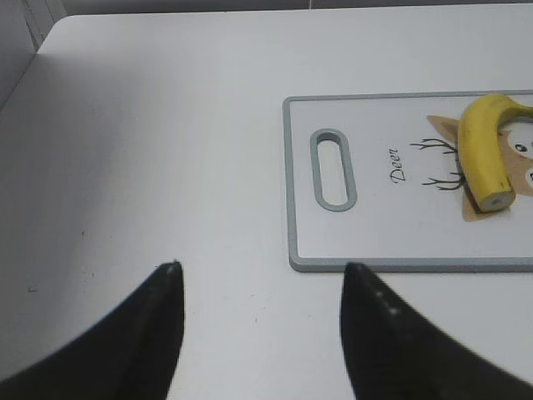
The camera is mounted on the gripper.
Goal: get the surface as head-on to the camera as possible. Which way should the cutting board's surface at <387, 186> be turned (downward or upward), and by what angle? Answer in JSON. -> {"turn": "down", "degrees": 40}
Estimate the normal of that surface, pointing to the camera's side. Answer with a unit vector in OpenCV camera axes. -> (-0.03, -0.60, -0.80)
